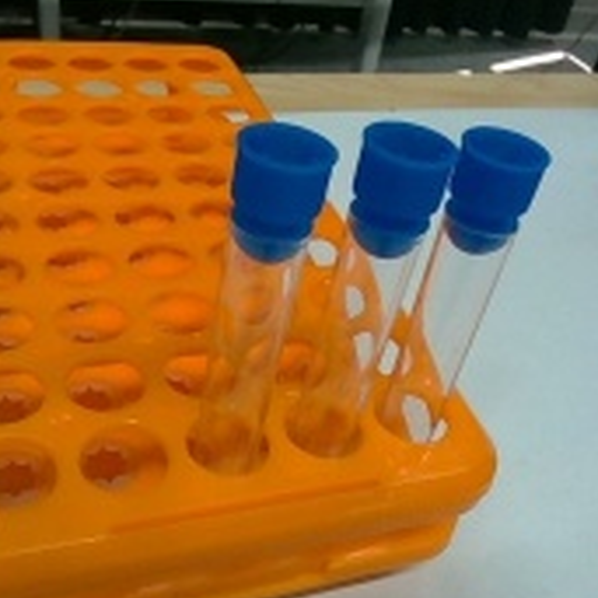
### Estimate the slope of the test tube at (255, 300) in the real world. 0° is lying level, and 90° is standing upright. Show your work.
Ends: upper (293, 125); lower (219, 471)
Axis, lower to upper (right, down, forward): [0.20, -0.76, -0.62]
Up: [0.16, -0.78, -0.61]
Result: 88°

